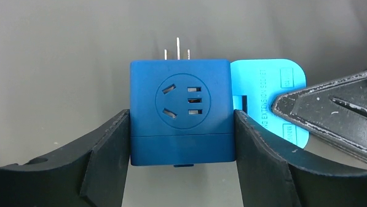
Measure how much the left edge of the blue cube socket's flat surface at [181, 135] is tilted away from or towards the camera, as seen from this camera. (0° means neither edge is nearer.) 3 deg towards the camera
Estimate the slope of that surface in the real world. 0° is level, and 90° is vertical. 2 deg
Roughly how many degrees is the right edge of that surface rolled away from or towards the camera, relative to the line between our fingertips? 4 deg away from the camera
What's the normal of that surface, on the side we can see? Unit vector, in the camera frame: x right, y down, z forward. [0.06, -0.09, -0.99]
